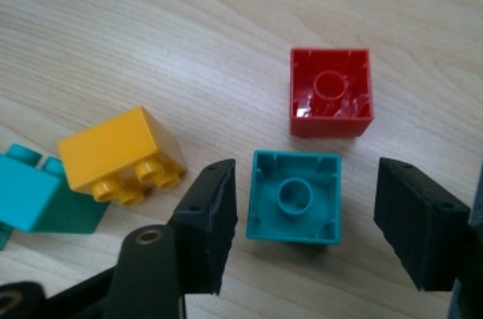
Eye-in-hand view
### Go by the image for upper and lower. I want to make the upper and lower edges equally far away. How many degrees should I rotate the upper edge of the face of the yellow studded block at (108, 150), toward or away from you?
Turn it 18° toward me

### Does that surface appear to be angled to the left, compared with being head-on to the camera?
Yes

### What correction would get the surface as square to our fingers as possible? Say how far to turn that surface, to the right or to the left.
0°

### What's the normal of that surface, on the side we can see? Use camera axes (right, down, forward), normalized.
[-0.12, -0.24, -0.96]

